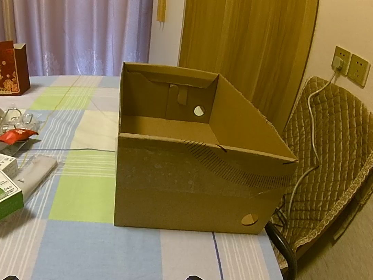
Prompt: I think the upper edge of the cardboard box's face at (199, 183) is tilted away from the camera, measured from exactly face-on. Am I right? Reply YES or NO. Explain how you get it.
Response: Normal (right, down, forward): (0.17, 0.49, -0.85)
Result: NO

